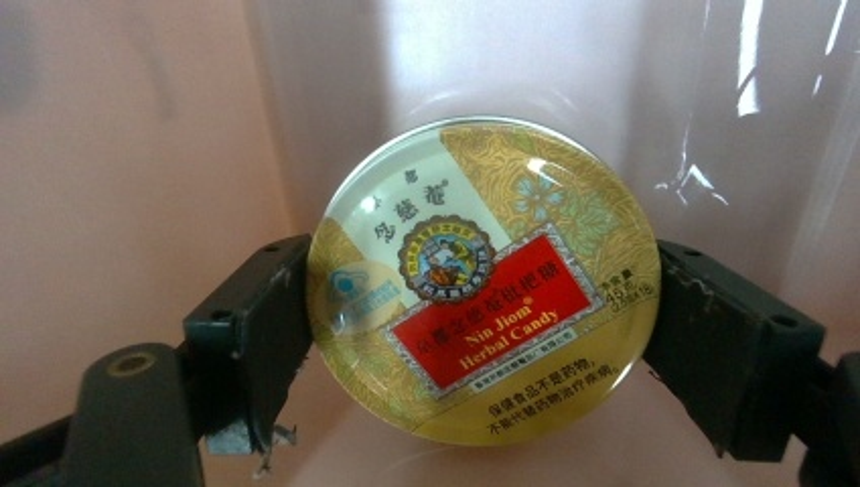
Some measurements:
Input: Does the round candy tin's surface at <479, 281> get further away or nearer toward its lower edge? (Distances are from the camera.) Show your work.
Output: Normal (right, down, forward): x=-0.04, y=0.26, z=-0.96
Result: further away
